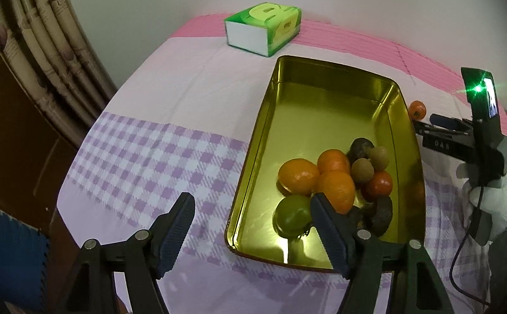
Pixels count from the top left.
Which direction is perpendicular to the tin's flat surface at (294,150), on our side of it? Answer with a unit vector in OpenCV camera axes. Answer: (-0.05, -0.47, -0.88)
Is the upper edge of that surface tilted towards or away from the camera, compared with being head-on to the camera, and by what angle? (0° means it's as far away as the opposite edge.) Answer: 30 degrees away.
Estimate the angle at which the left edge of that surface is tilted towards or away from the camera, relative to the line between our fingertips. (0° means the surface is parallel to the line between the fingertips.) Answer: 4 degrees away.
